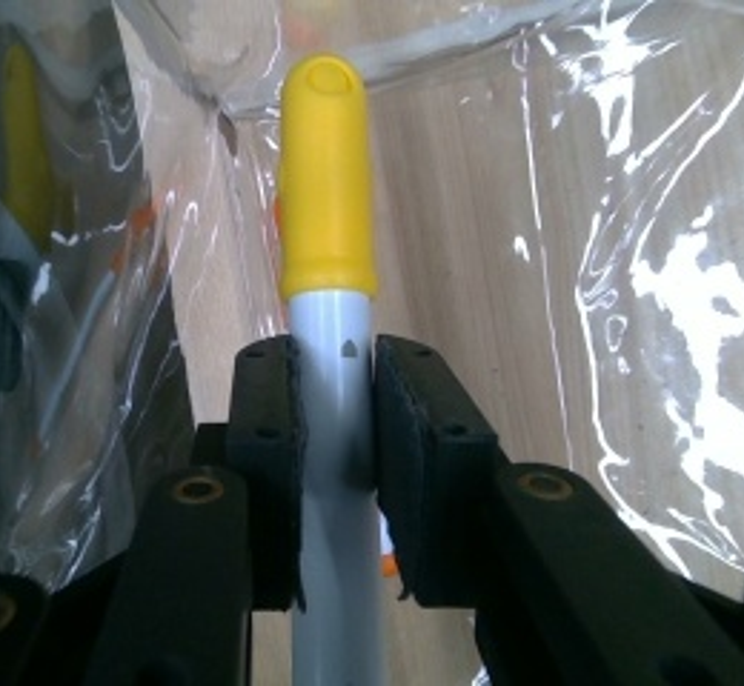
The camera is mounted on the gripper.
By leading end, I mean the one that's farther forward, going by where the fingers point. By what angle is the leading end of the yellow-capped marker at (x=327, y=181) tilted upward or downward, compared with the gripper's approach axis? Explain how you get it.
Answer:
Ends: upper (x=321, y=55); lower (x=334, y=297)
Axis, lower to upper (right, down, forward): x=-0.06, y=-0.98, z=0.19
Fingers: x=-0.14, y=-0.31, z=0.94
Result: upward by 61 degrees
